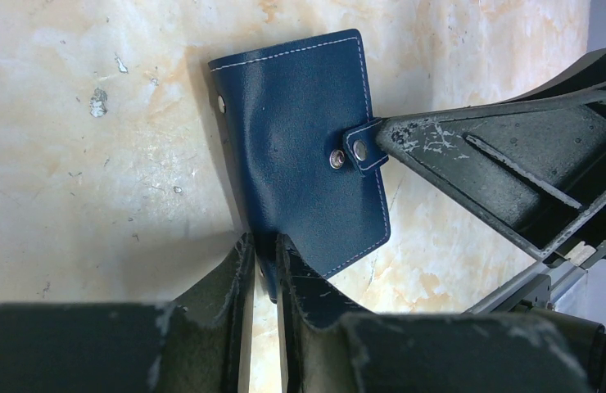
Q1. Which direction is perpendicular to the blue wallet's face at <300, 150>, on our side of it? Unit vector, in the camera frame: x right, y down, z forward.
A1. [0.57, 0.14, -0.81]

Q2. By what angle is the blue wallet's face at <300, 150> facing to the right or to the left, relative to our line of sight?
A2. Right by 34 deg

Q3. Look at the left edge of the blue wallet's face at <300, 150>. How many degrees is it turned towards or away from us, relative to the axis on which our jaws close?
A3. Towards by 28 deg

